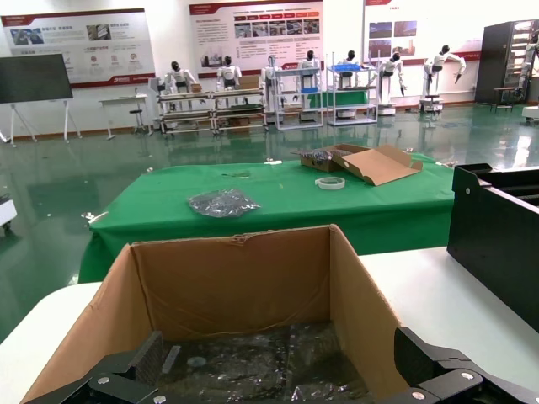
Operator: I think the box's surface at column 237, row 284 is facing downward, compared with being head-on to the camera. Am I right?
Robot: yes
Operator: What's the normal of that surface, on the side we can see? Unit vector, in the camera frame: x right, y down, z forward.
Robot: x=0.08, y=0.34, z=-0.94
